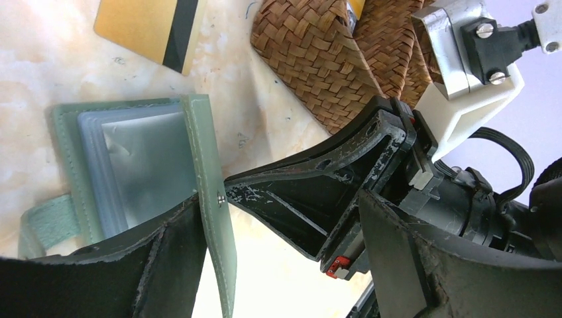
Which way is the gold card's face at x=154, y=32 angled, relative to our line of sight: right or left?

right

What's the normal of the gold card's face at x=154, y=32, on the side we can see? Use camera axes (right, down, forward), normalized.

[0.75, 0.06, -0.66]

